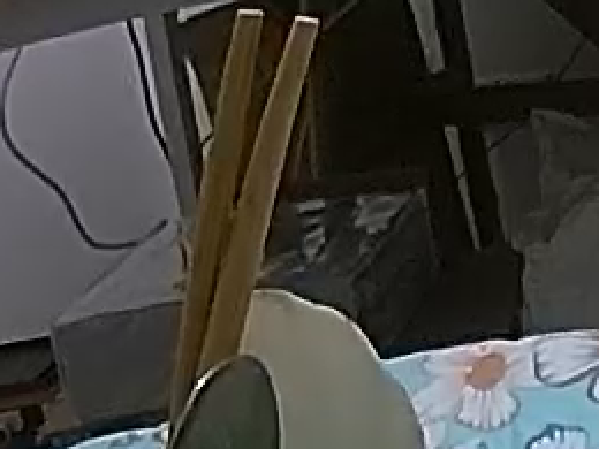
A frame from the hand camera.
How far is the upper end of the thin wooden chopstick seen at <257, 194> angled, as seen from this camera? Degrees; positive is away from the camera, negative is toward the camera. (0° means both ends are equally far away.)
-13

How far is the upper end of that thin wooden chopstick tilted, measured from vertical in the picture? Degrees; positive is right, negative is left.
15

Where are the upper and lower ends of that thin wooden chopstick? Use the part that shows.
<308, 15> and <215, 376>

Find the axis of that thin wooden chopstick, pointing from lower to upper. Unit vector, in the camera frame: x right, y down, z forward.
[0.22, -0.95, -0.23]

